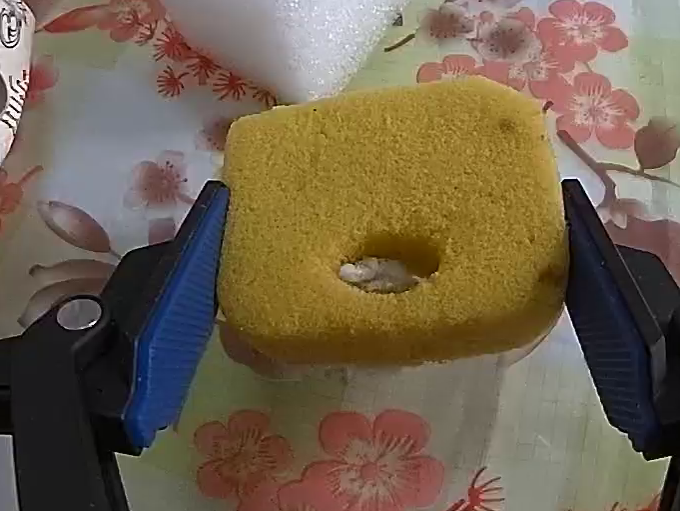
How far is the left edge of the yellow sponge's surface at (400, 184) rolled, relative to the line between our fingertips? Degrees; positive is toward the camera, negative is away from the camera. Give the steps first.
Normal (right, down, forward): [-0.16, -0.35, -0.92]
Line between the fingertips: [1.00, 0.02, -0.08]
Result: -5

